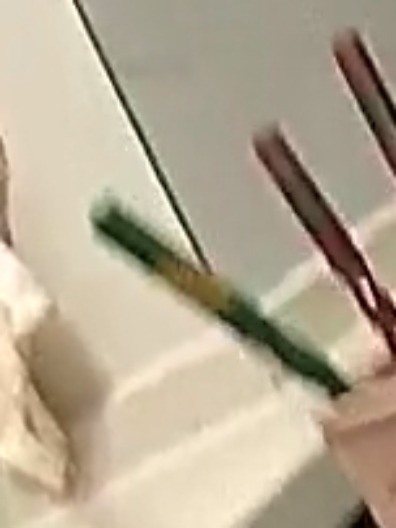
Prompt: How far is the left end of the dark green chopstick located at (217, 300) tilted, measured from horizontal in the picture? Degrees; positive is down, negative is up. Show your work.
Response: Ends: left (91, 208); right (345, 392)
Result: -36

